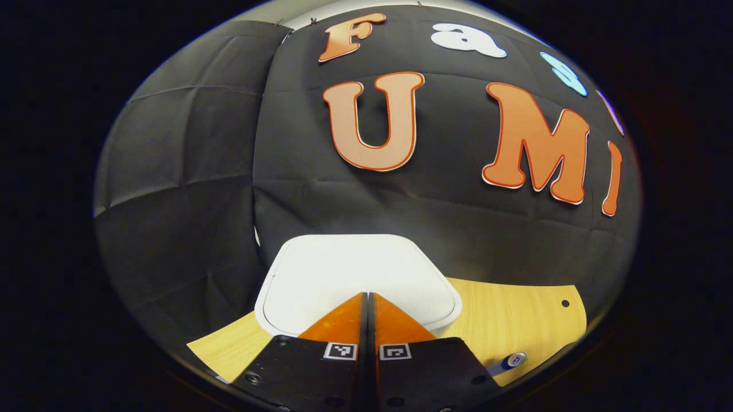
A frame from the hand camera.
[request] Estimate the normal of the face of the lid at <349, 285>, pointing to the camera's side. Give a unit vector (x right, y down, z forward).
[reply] [0.07, -0.95, -0.29]
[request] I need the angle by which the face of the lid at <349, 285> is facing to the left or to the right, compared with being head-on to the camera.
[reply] 2 degrees right
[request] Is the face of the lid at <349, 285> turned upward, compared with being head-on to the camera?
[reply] yes
